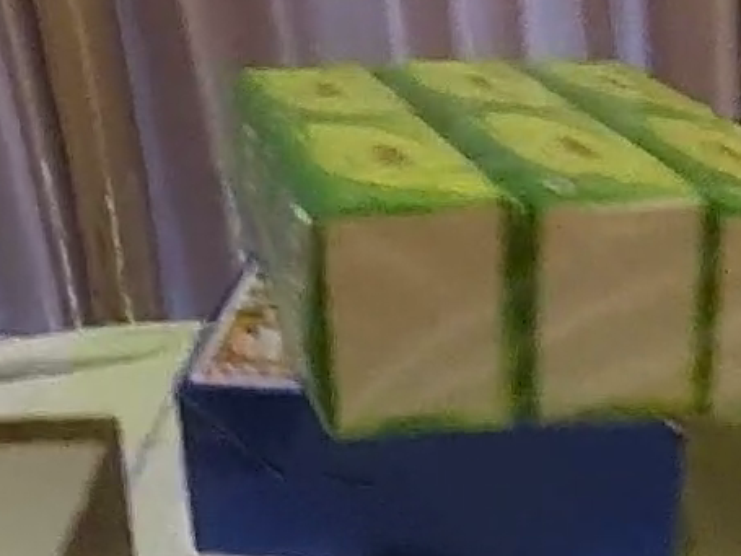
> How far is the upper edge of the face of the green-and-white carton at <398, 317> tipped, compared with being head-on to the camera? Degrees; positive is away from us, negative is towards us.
-23
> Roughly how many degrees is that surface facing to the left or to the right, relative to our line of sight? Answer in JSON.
{"direction": "right", "degrees": 13}
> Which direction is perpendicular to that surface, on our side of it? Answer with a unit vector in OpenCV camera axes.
(0.20, 0.35, -0.91)
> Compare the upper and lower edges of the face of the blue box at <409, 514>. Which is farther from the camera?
the lower edge
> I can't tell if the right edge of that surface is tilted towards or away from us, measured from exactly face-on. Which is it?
towards
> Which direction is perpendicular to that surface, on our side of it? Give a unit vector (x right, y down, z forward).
(-0.13, 0.33, -0.93)
